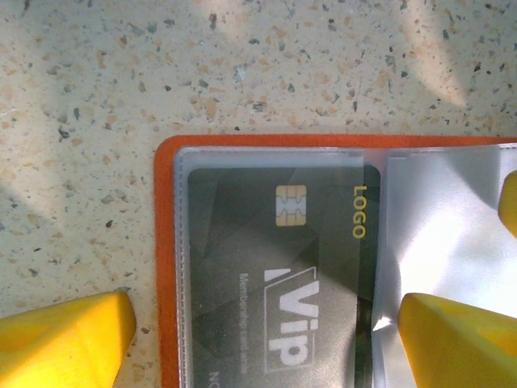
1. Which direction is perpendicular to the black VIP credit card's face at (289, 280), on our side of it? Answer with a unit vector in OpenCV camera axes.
(0.14, 0.09, -0.99)
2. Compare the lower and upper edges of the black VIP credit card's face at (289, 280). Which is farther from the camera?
Lower.
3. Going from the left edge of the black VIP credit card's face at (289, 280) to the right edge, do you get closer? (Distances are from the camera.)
No.
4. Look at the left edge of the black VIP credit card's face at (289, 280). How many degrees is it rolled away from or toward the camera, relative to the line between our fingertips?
9 degrees toward.
